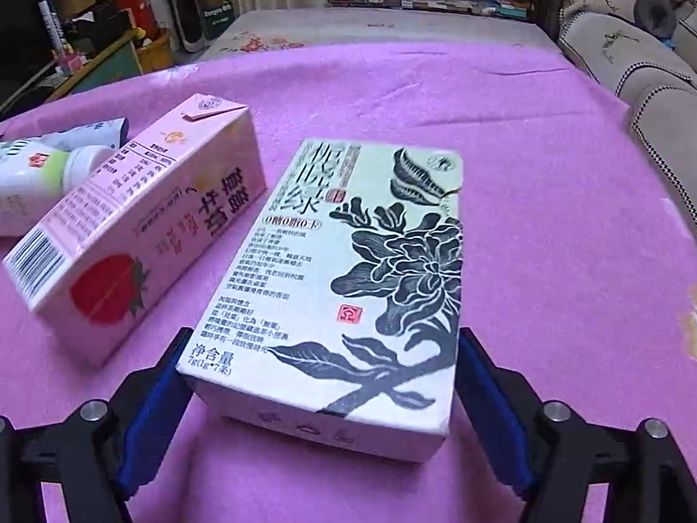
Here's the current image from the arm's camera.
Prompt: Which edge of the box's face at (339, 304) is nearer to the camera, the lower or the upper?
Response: lower

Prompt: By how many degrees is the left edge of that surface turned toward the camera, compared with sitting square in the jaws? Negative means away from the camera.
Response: -4

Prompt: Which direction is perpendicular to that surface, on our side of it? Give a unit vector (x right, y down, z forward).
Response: [-0.01, -0.63, -0.77]

